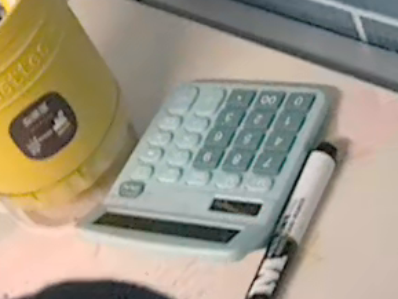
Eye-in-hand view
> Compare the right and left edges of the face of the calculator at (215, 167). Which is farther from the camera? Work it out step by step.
Normal (right, down, forward): [-0.38, -0.64, -0.67]
Result: left
